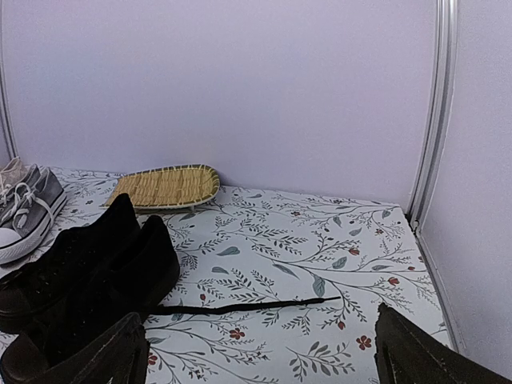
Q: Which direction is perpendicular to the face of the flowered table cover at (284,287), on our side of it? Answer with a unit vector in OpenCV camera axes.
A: x=0.00, y=-0.90, z=-0.44
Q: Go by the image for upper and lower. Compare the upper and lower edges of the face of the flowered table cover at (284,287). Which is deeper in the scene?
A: the upper edge
